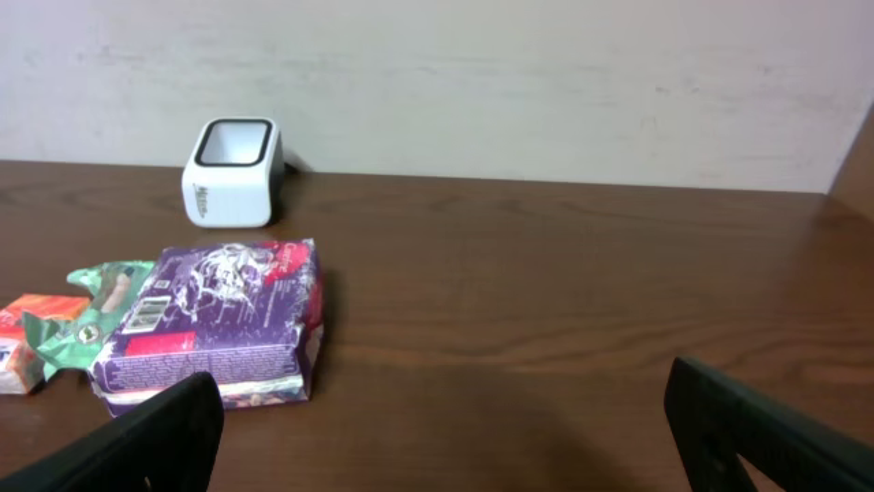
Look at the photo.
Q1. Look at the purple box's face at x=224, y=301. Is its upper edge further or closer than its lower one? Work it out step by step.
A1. Normal (right, down, forward): (0.05, -0.83, -0.55)
Result: further

